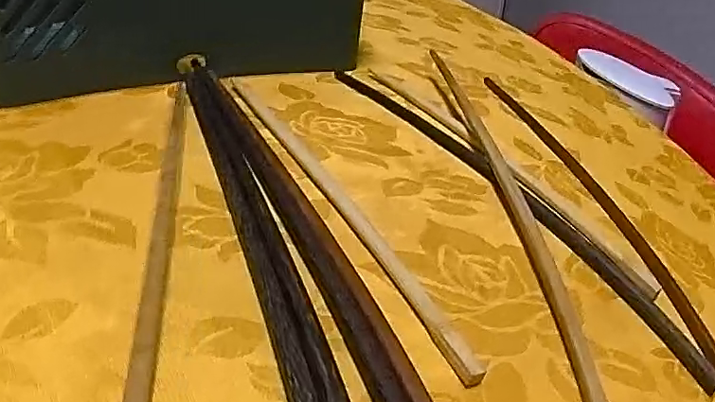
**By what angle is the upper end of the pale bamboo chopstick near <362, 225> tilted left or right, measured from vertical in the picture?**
39 deg left

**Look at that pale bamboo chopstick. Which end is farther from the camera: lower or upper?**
upper

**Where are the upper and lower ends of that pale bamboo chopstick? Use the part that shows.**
<231, 79> and <476, 385>

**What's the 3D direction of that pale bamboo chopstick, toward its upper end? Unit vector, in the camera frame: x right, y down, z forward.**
(-0.48, -0.55, 0.68)

